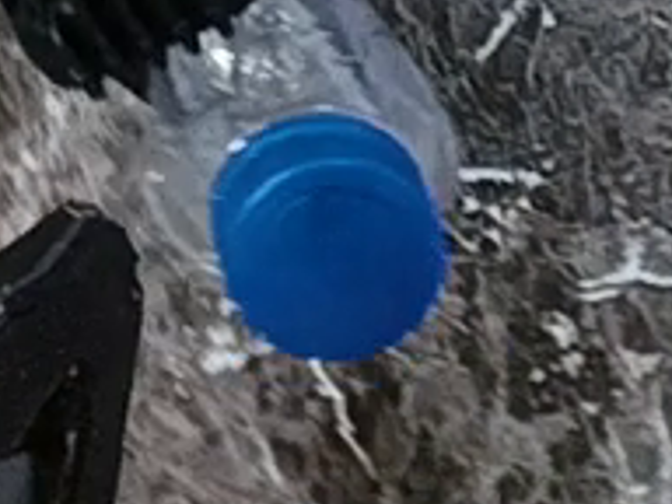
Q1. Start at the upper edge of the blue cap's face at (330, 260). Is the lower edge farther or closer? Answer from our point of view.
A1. Farther.

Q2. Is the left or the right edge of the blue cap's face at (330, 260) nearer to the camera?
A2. The left edge.

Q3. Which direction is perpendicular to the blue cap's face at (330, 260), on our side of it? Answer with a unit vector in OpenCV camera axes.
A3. x=0.14, y=0.42, z=-0.90

